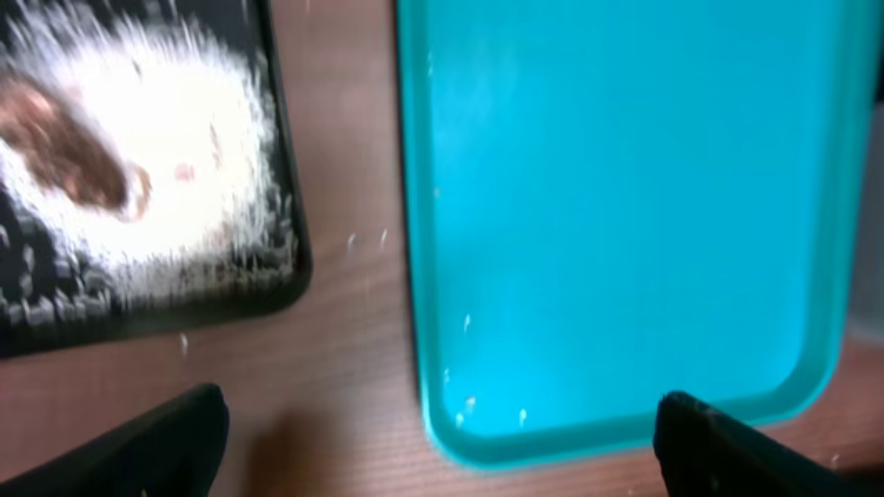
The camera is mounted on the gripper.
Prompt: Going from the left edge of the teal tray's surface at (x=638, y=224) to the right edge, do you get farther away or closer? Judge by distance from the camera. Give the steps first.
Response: Normal (right, down, forward): x=0.20, y=0.16, z=-0.97
Result: farther away

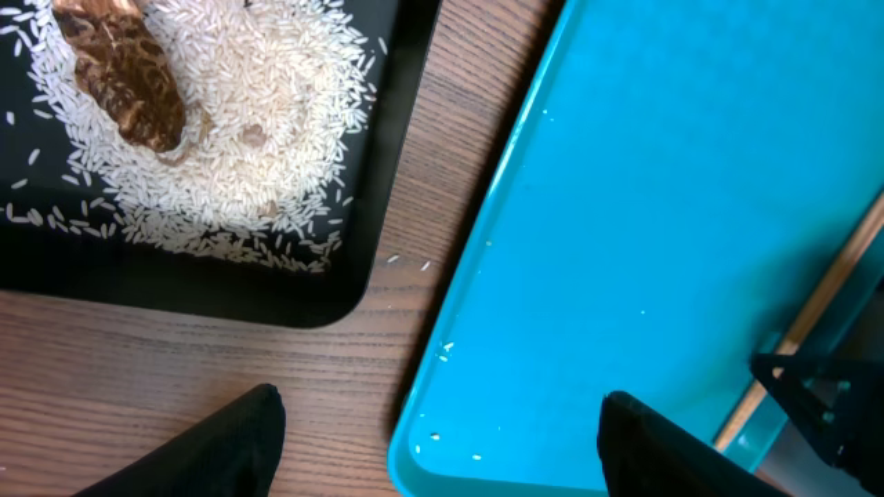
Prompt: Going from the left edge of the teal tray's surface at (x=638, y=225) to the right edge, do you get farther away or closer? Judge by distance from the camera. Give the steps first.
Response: Normal (right, down, forward): x=0.24, y=0.33, z=-0.91
Result: farther away

